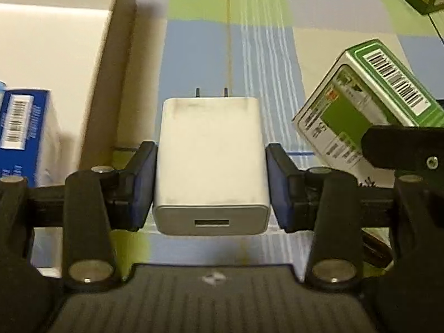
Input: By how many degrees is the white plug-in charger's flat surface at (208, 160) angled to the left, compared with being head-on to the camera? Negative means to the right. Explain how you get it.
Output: Normal (right, down, forward): [-0.02, -0.49, -0.87]
Result: 3
